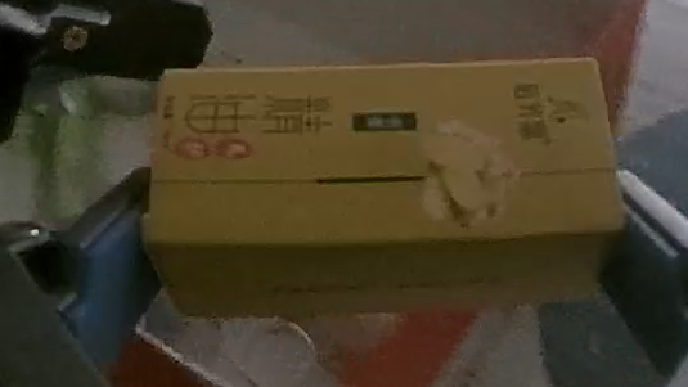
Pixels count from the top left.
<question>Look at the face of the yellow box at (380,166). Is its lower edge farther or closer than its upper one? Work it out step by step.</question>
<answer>Normal (right, down, forward): x=-0.02, y=-0.45, z=-0.89
Result: closer</answer>
